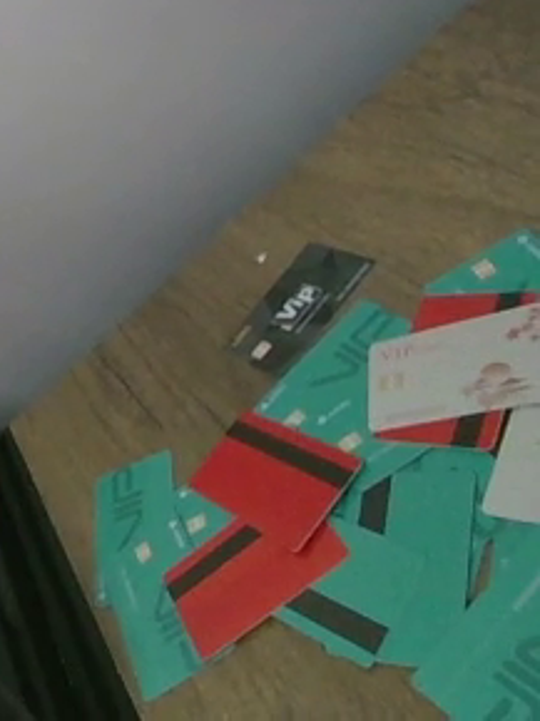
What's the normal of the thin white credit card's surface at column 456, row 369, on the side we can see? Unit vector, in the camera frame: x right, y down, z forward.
(-0.55, -0.57, -0.61)
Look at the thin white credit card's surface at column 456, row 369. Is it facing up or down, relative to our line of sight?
up
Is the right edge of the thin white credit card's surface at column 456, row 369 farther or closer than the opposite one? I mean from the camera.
closer
